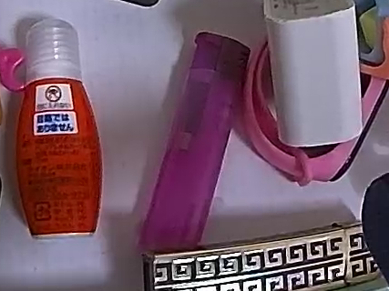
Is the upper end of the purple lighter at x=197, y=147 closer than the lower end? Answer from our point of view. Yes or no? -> no
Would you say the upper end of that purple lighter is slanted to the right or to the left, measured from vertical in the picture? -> right
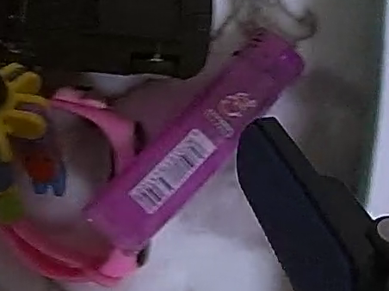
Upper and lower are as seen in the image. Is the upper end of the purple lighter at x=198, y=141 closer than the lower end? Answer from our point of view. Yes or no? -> no
